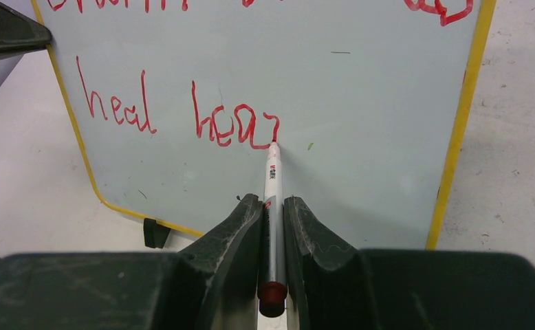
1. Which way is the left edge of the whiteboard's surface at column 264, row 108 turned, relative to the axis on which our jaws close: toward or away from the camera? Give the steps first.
Normal (right, down, forward): [-0.45, 0.39, -0.81]
Line between the fingertips: [1.00, 0.00, -0.03]
Result: away
